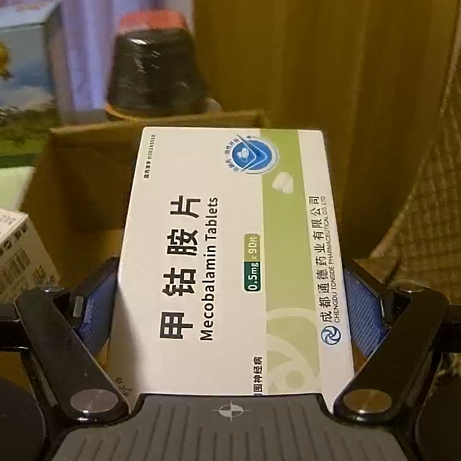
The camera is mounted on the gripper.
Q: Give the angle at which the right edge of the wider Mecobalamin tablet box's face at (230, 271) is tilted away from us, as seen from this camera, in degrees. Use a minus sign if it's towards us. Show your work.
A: Normal (right, down, forward): x=0.00, y=-0.53, z=-0.85
Result: 0
